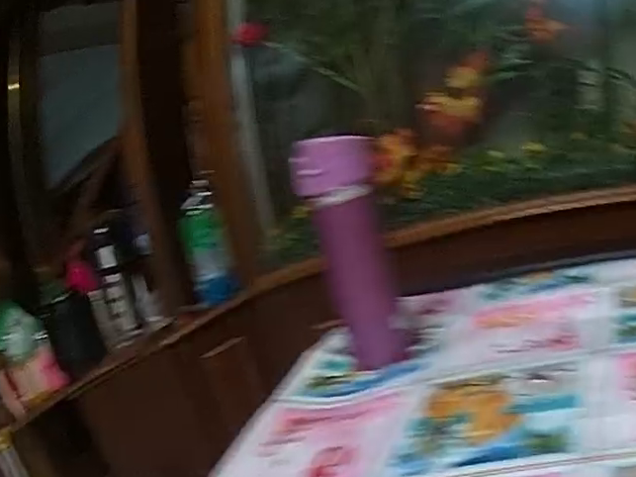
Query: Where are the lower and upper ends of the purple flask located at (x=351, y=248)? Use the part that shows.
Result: (x=384, y=367) and (x=328, y=130)
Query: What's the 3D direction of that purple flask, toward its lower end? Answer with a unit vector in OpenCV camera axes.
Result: [0.31, 0.94, 0.11]
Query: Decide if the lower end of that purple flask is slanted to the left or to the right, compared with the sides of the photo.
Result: right
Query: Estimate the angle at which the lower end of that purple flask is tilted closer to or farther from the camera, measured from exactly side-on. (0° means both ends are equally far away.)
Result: farther by 8 deg
